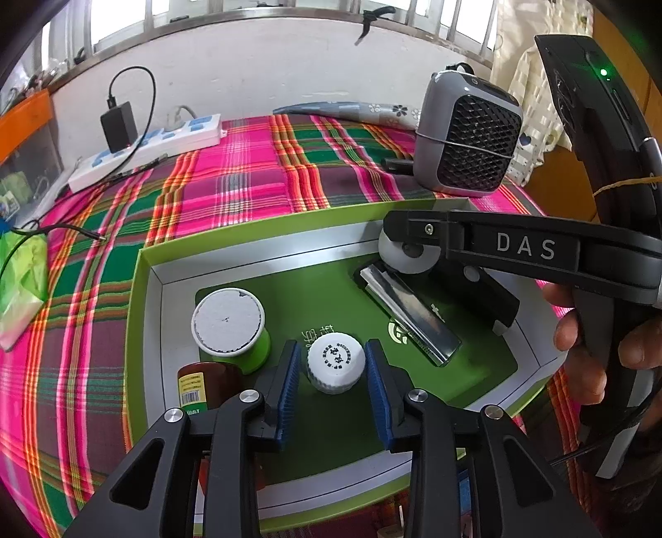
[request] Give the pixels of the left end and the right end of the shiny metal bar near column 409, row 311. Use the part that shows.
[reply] column 362, row 267 and column 453, row 356
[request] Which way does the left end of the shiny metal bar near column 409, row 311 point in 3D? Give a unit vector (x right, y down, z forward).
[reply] [-0.64, -0.64, 0.43]
